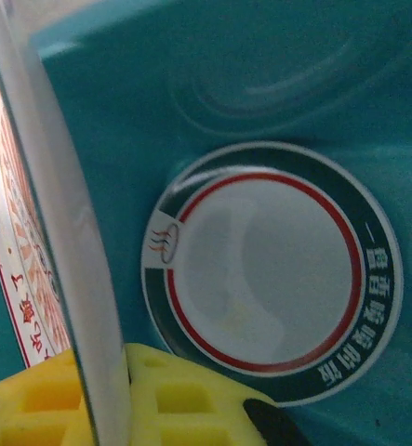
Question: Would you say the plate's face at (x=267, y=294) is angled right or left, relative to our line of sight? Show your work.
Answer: Normal (right, down, forward): [-0.47, -0.11, -0.88]
Result: left

